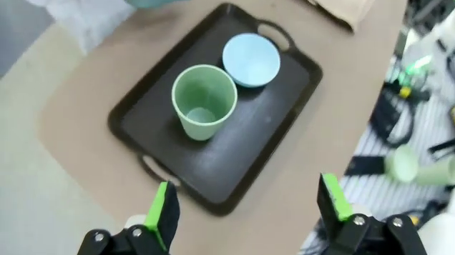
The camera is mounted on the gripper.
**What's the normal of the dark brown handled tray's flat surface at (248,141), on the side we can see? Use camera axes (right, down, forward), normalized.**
x=0.13, y=-0.25, z=-0.96

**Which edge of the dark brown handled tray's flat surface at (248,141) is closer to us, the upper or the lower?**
lower

